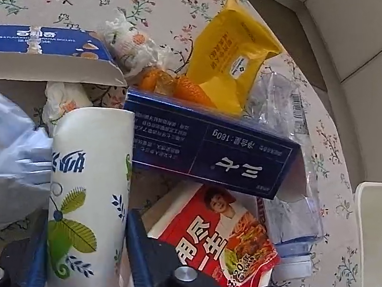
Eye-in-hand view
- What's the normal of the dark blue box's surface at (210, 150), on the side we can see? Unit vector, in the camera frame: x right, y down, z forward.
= (0.17, 0.45, -0.87)
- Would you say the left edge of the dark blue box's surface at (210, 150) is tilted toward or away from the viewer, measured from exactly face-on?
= toward
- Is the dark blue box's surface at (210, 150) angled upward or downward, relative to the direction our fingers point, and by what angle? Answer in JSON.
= {"direction": "down", "degrees": 13}
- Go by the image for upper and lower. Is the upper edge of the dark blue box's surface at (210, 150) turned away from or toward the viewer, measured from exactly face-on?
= toward
